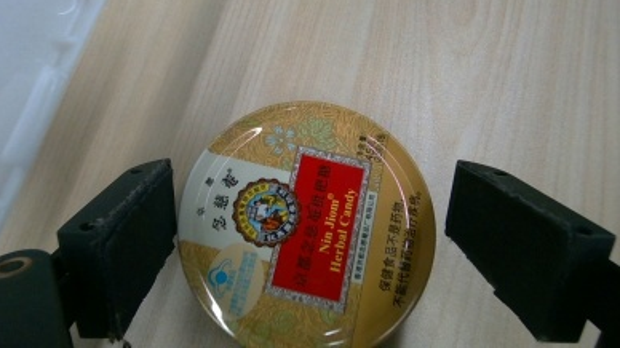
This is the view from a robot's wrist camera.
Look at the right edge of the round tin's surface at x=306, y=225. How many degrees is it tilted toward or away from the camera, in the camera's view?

Away by 5 degrees

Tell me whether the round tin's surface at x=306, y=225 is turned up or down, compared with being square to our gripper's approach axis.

Up

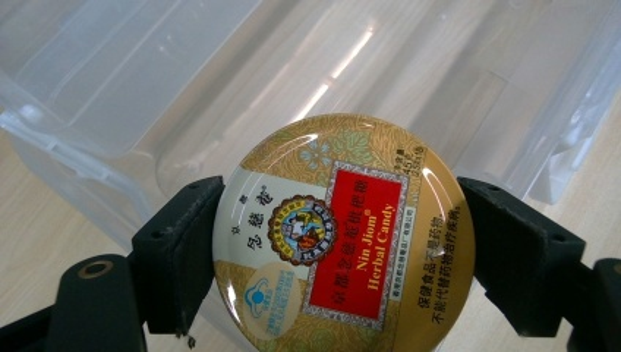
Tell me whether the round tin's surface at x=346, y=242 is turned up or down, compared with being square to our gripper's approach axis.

Up

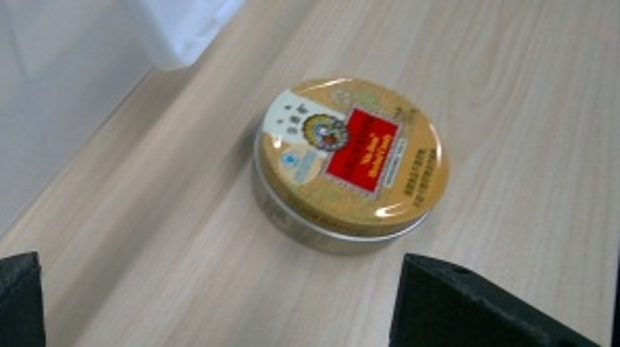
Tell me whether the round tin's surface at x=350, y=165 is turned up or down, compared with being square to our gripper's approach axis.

Up

